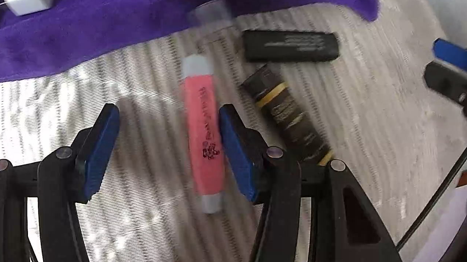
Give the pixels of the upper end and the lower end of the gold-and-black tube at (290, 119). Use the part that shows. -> (252, 73) and (324, 166)
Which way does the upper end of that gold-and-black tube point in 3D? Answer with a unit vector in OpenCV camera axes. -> (-0.62, -0.78, -0.07)
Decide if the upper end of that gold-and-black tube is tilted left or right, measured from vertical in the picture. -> left
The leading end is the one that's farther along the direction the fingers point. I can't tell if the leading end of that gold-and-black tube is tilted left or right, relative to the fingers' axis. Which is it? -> left
